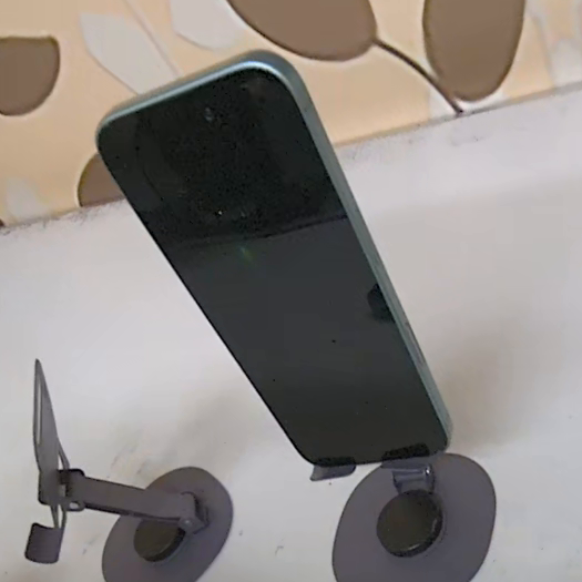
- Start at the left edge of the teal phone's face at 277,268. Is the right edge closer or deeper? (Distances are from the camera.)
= closer
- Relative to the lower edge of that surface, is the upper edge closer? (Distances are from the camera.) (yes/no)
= yes
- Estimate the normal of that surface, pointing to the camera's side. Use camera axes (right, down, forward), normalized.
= (-0.28, 0.61, -0.74)
